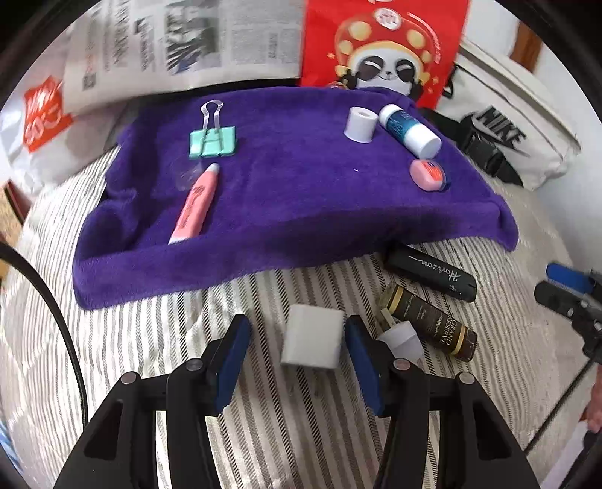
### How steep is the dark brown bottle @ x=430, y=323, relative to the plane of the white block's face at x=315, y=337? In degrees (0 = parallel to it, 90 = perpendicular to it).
2 deg

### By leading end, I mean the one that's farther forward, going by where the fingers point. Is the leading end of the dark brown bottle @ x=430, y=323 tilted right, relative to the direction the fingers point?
Nope

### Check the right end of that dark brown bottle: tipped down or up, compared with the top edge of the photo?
Down

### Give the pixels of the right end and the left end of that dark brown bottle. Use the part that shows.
x=474, y=355 and x=383, y=291

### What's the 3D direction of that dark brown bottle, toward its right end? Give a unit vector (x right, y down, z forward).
(0.82, 0.52, -0.24)

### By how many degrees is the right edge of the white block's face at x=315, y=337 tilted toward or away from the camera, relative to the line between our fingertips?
1 deg away

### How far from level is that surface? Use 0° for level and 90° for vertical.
6 deg

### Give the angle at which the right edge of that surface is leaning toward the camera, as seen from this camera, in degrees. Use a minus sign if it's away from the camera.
-6

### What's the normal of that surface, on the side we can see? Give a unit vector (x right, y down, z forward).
(0.05, -0.43, -0.90)

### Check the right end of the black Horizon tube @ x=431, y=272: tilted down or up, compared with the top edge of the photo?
Down

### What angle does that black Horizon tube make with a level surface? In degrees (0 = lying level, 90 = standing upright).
1 deg

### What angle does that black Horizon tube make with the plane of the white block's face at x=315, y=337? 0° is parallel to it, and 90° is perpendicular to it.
1 deg

